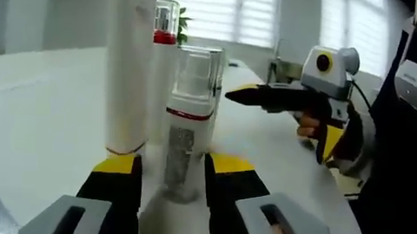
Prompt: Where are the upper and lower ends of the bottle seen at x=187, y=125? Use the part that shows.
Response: x=196, y=48 and x=175, y=202

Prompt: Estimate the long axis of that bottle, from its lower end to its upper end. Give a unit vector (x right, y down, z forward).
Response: [0.15, -0.91, -0.38]

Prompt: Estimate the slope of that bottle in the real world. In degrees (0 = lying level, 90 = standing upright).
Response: 89 degrees

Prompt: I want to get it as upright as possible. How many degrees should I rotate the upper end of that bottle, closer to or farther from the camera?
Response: 0 degrees

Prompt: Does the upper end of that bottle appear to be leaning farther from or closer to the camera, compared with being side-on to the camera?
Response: Closer to the camera

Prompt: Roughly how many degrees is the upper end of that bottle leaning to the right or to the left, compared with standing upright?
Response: 1 degree to the left

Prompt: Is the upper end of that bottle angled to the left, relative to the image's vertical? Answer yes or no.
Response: No

